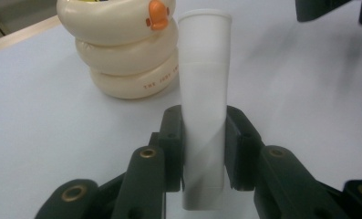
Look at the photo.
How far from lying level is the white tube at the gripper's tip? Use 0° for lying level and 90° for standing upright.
51 degrees
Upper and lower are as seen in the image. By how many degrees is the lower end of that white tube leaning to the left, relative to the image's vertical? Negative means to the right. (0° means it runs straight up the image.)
0
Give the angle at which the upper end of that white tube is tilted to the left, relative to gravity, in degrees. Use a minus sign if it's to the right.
3
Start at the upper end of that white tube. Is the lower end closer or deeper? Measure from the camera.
deeper
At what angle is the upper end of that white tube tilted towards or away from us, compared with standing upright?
away from us by 39 degrees
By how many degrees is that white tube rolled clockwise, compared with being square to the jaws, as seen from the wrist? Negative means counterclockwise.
-1
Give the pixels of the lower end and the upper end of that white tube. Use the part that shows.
(203, 210) and (203, 9)
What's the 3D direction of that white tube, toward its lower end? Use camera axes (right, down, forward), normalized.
x=0.02, y=0.98, z=0.19
